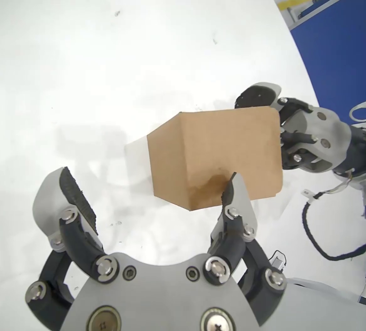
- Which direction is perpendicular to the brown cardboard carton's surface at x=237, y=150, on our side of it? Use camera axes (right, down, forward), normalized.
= x=0.37, y=0.02, z=-0.93
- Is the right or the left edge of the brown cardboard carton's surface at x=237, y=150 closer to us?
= The left edge.
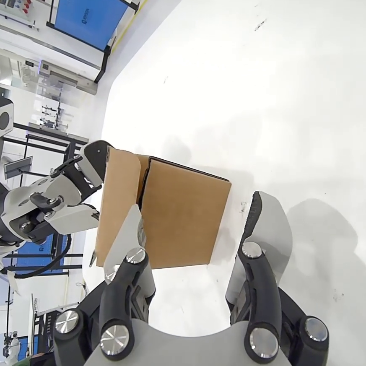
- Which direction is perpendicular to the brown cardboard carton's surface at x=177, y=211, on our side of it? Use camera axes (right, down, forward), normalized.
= x=0.55, y=0.22, z=-0.80
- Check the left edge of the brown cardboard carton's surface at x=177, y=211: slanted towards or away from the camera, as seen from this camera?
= Towards the camera.
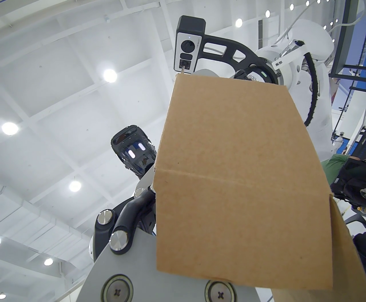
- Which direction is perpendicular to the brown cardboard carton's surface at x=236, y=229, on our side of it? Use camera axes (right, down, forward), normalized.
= x=0.01, y=0.08, z=-1.00
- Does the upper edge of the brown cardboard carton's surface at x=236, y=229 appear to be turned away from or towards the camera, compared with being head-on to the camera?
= Towards the camera.
